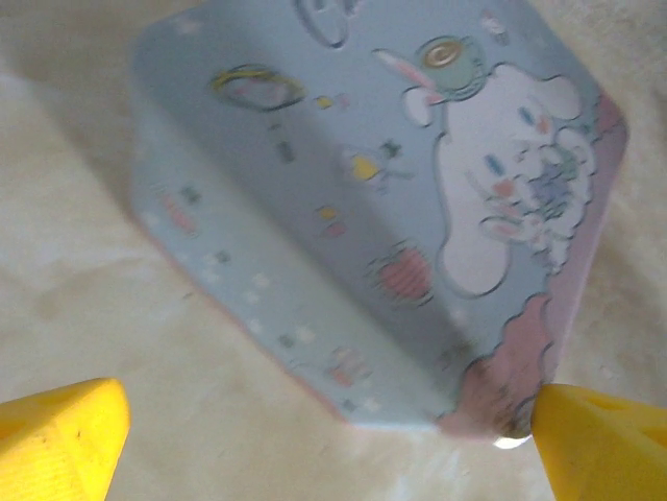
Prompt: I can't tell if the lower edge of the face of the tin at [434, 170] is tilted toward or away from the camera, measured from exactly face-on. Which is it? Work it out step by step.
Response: Normal (right, down, forward): [0.45, -0.33, -0.83]
Result: toward the camera

